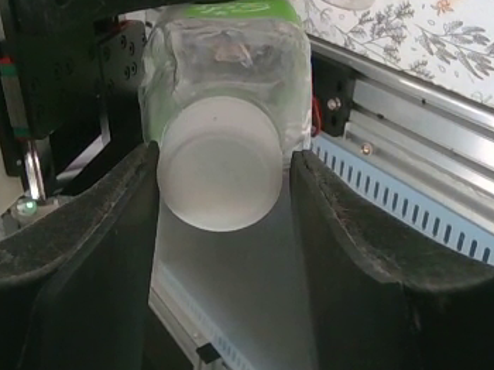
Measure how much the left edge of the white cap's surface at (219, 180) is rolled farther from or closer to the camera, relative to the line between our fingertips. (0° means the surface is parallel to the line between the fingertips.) Closer by 2°.
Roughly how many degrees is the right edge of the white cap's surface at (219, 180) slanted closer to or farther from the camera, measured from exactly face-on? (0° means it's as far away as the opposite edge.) 0°.
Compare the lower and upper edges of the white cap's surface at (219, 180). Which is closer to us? Upper.
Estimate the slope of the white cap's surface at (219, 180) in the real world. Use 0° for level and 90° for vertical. 56°.
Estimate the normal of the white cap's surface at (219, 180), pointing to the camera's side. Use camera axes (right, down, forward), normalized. (0.05, 0.40, -0.92)
